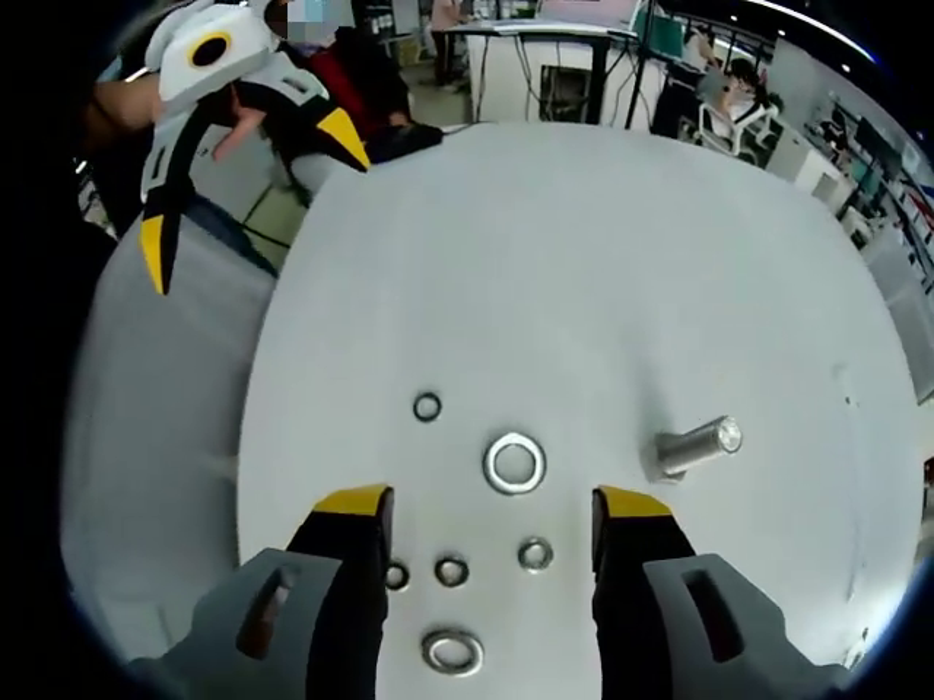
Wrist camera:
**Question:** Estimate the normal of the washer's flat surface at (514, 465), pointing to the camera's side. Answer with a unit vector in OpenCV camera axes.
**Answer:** (-0.09, -0.45, -0.89)

